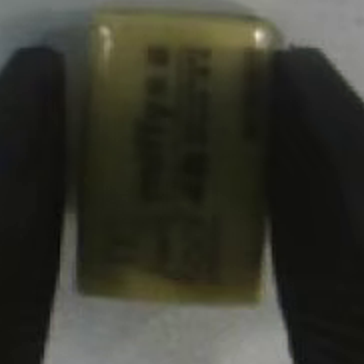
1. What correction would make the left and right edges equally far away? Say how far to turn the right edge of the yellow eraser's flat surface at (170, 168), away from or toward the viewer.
turn it 2 degrees away from the viewer
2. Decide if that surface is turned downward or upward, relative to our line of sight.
downward
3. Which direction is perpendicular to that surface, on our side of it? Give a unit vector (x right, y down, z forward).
(-0.03, 0.27, -0.96)
